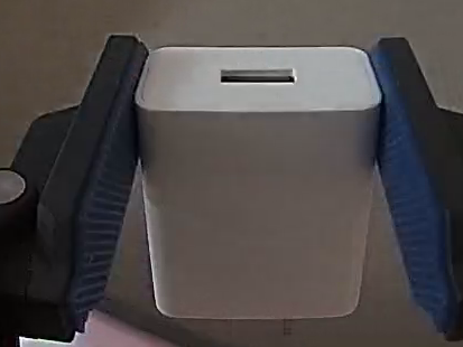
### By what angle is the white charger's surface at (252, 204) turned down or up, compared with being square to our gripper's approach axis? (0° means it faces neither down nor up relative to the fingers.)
1 degree down

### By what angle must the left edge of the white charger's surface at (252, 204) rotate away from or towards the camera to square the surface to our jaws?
turn it 1 degree away from the camera

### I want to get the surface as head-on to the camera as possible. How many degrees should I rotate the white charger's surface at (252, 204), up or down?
turn it 42 degrees up

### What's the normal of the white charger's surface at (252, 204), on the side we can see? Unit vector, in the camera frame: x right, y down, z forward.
(-0.01, 0.63, -0.77)

